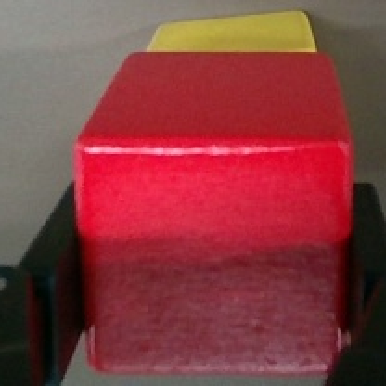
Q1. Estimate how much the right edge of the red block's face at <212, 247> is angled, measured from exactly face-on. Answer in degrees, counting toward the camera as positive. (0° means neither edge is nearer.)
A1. 4

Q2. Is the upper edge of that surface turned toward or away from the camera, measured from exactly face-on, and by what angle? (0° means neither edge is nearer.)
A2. 32° toward the camera.

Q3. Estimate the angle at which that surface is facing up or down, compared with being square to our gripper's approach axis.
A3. 4° down.

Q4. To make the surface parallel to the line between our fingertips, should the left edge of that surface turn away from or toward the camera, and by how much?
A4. 0°.

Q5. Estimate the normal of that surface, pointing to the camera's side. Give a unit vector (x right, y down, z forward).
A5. (-0.08, 0.46, -0.88)

